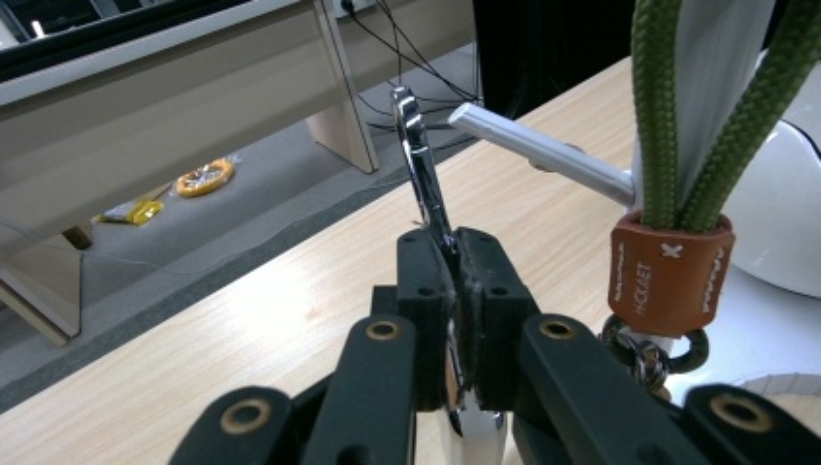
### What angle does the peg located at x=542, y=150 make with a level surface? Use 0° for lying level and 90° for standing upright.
29 deg

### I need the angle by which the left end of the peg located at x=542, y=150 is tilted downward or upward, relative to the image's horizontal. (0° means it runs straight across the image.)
up by 24 deg

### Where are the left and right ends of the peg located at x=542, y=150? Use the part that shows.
x=452, y=109 and x=639, y=194

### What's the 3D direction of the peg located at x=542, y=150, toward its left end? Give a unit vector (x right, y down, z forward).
x=-0.90, y=-0.43, z=0.07

